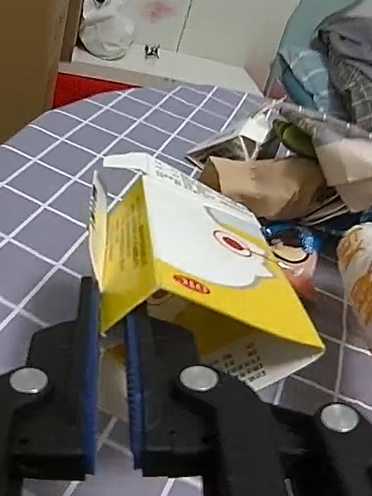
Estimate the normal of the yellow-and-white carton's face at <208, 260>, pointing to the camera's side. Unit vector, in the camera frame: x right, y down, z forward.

(0.48, -0.77, -0.42)

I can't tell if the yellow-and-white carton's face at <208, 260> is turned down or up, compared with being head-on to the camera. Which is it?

Up

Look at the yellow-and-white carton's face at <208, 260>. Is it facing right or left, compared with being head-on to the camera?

Right

